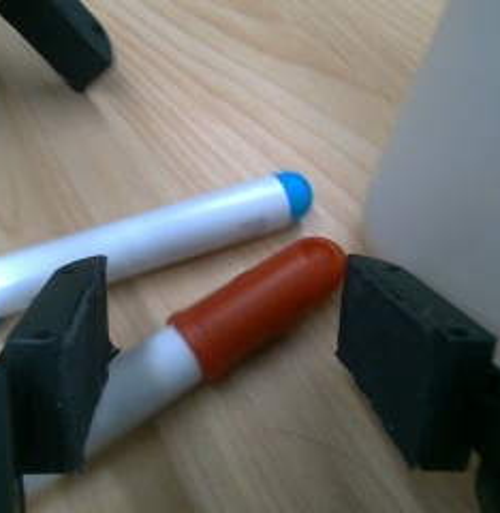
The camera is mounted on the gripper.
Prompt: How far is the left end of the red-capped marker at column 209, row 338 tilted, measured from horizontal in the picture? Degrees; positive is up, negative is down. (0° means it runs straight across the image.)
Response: -34

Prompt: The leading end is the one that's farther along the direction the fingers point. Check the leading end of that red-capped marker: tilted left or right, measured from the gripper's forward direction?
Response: right

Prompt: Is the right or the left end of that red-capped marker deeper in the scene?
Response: right

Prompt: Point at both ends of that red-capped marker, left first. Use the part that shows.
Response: column 72, row 432 and column 340, row 248

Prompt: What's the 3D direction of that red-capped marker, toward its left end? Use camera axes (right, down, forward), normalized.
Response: [-0.79, 0.52, -0.33]

